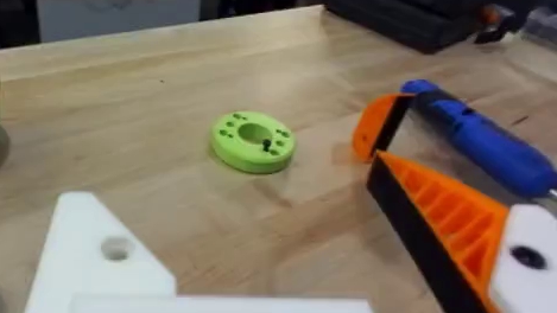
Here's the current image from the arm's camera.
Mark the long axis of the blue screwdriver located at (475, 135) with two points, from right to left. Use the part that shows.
(556, 197) and (407, 82)
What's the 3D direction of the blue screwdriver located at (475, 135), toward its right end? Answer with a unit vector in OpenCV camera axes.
x=0.41, y=0.62, z=-0.67
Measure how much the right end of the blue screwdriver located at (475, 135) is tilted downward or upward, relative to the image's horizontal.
38° downward
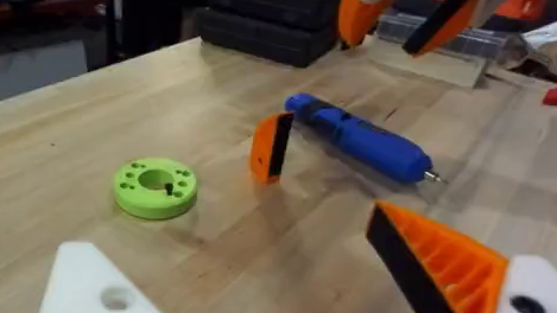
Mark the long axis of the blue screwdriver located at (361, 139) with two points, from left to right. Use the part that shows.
(287, 98) and (442, 183)
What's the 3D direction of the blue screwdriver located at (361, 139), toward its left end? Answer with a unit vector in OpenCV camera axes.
x=-0.66, y=-0.48, z=0.58
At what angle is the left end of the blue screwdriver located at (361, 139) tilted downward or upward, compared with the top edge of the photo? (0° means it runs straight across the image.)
29° upward
